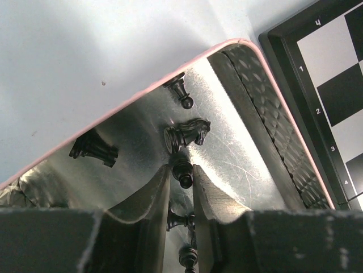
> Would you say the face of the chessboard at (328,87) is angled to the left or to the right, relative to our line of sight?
Right
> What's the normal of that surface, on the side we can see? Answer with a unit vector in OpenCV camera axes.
x=0.09, y=0.25, z=-0.96
